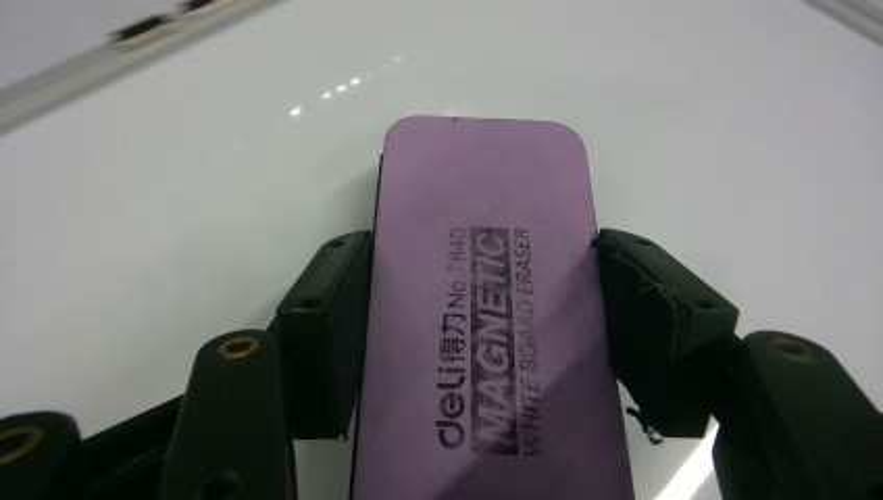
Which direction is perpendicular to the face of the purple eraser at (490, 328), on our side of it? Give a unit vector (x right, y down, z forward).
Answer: [0.06, -0.43, -0.90]
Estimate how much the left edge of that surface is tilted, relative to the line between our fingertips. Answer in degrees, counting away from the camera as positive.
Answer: -3
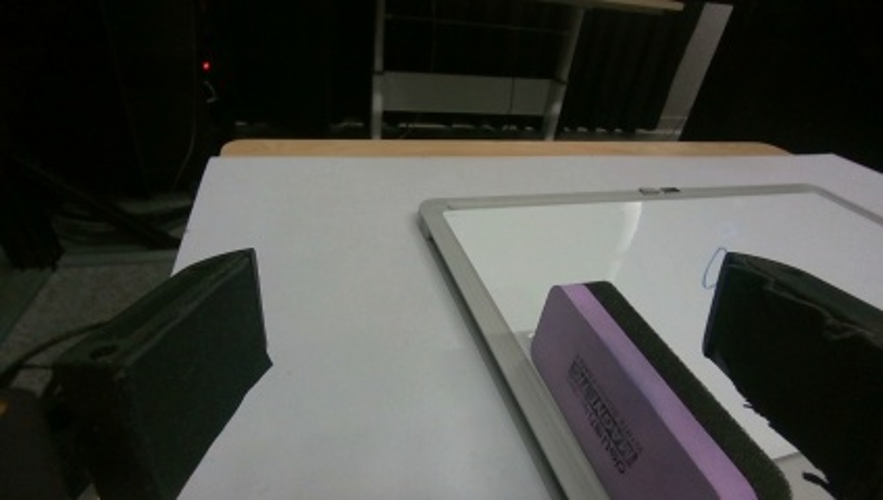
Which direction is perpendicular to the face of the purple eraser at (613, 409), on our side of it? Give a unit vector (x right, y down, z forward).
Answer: [-0.95, -0.01, -0.31]
